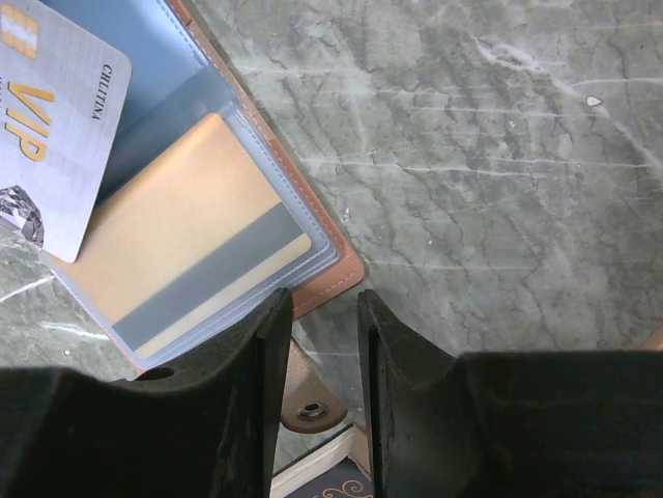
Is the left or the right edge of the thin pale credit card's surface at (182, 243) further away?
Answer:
left
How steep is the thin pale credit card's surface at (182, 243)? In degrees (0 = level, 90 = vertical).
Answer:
2°
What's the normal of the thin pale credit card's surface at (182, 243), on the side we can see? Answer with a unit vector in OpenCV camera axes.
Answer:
(-0.10, 0.32, -0.94)
